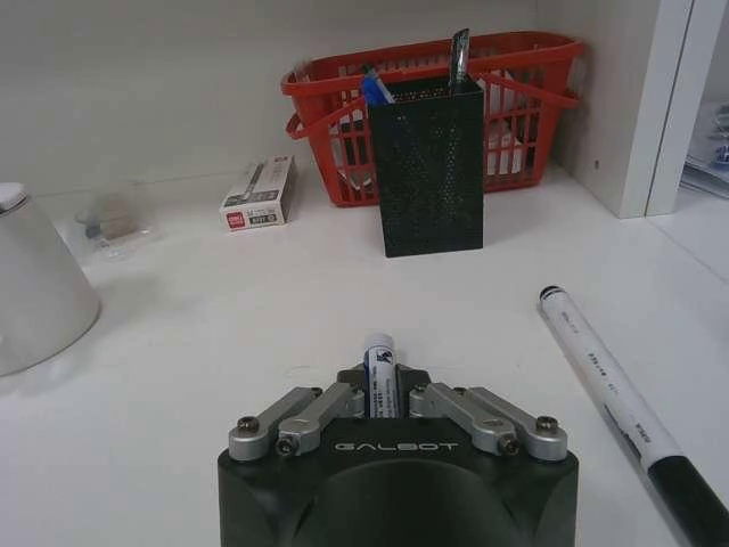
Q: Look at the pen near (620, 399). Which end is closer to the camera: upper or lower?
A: the lower end
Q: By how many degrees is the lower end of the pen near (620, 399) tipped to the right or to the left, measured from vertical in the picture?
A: to the right by 35°
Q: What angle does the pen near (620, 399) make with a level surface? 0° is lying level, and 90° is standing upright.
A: 0°
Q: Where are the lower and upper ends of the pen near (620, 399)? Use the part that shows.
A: (724, 546) and (544, 289)
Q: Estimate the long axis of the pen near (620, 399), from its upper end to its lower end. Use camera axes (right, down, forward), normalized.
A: x=0.03, y=0.51, z=-0.86
